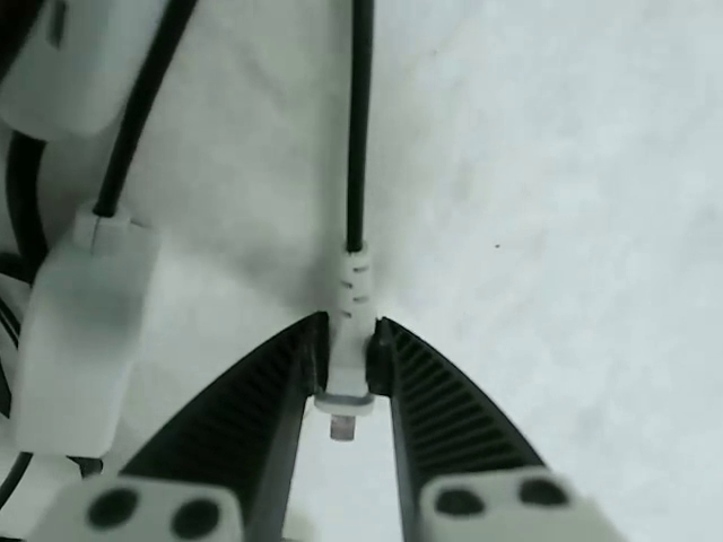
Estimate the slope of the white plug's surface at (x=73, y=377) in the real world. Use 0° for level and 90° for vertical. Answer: 21°
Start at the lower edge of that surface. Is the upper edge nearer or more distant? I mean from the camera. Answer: Nearer
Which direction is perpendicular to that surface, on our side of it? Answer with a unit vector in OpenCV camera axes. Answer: (0.26, 0.43, -0.87)
